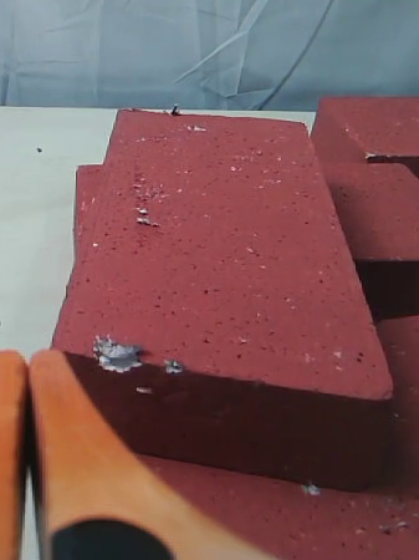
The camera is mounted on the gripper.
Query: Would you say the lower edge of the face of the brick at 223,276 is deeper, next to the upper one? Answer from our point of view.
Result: No.
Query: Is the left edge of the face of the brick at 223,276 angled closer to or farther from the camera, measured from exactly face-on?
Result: Closer.
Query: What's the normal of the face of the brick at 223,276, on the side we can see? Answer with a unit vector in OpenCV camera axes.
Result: [0.15, -0.79, -0.60]
